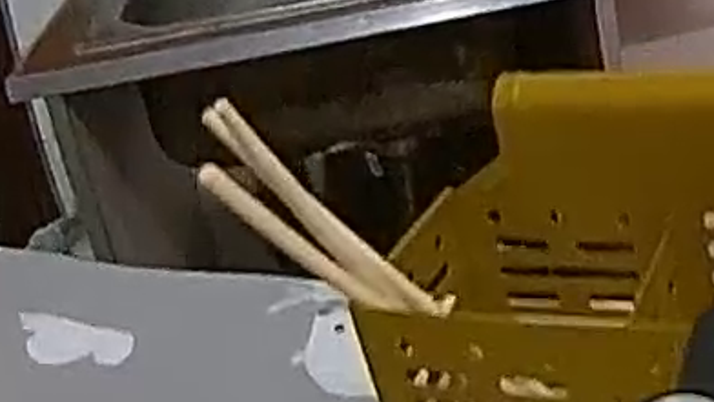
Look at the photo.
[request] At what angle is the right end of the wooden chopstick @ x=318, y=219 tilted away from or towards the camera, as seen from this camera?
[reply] 18° away
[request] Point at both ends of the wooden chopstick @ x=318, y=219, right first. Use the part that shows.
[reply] x=434, y=326 and x=208, y=106
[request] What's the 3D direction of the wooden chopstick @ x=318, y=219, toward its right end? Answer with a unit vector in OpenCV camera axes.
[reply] x=0.68, y=0.66, z=0.32
